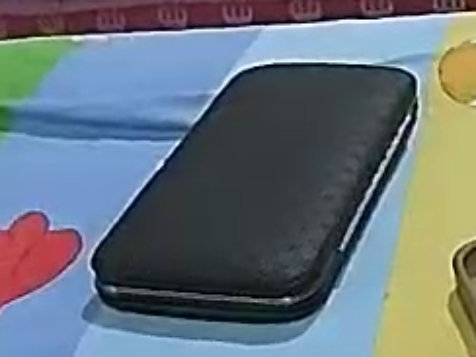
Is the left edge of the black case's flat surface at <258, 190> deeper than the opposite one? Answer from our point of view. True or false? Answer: True
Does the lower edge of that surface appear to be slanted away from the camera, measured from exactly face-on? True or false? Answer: False
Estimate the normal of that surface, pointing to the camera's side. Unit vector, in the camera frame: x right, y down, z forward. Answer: [-0.14, -0.85, -0.50]
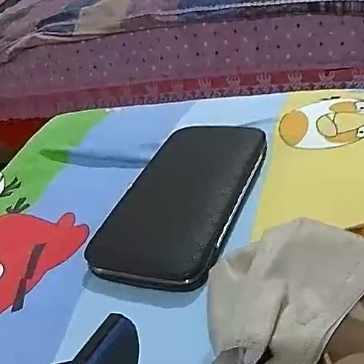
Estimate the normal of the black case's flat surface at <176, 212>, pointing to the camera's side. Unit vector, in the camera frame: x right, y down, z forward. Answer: [-0.21, -0.79, -0.57]
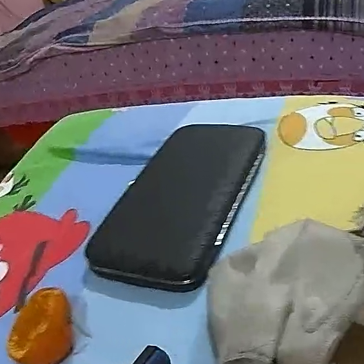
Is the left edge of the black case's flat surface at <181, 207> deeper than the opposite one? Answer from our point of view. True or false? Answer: True
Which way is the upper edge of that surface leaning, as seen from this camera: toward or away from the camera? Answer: Away
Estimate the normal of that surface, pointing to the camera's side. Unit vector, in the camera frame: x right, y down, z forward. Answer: [-0.19, -0.79, -0.58]
